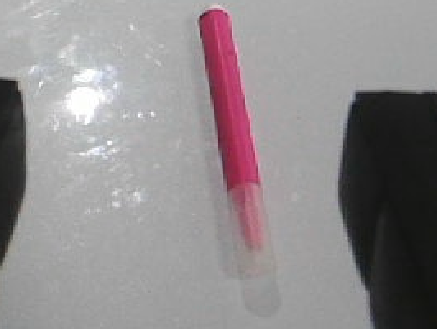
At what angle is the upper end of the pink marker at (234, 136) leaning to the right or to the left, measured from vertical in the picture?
left by 10 degrees

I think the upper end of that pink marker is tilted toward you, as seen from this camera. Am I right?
no

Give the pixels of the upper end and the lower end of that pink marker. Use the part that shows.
(212, 7) and (259, 275)

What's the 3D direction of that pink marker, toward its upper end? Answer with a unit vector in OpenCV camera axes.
[-0.15, -0.91, 0.39]

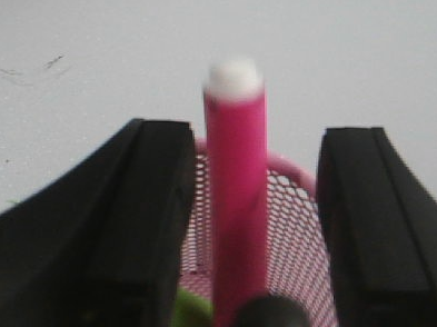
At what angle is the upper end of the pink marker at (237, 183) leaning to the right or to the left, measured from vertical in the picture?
left by 1 degree

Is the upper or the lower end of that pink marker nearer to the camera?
upper

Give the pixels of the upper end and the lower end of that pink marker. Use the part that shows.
(235, 59) and (241, 325)

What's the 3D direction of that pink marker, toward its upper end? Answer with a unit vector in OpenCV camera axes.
[-0.04, -0.85, -0.53]

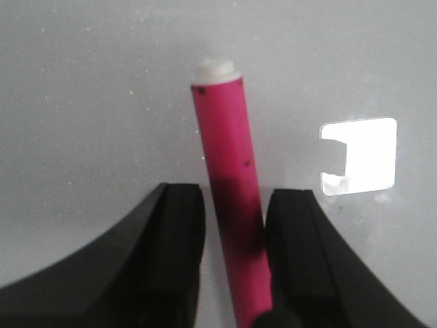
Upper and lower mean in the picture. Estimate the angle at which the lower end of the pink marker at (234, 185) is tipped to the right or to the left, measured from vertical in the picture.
right by 9 degrees

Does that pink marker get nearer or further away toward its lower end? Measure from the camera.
further away

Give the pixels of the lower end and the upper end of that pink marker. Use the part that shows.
(257, 326) and (213, 58)

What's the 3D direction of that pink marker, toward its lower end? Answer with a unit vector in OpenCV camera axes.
[0.17, 0.91, 0.38]

